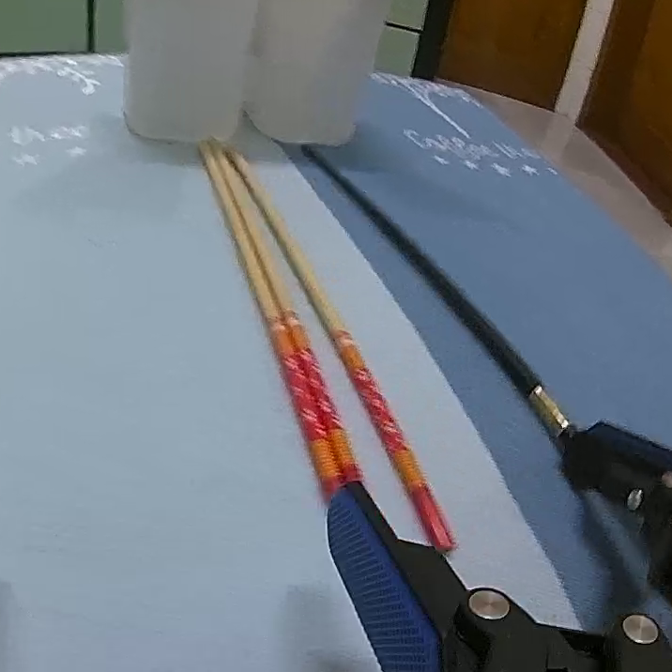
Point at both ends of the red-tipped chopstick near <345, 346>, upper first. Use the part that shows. <229, 148> and <445, 552>
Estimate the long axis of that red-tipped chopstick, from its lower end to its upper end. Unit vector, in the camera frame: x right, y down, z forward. (-0.38, -0.69, 0.62)
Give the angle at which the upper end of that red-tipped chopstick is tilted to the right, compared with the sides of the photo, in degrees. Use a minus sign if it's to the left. -28
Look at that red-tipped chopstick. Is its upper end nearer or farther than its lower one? Farther.
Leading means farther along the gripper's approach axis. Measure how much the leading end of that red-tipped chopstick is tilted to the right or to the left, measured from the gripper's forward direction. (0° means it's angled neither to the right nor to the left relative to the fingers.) Left by 11°.
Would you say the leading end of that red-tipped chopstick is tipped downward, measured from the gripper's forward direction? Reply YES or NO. NO
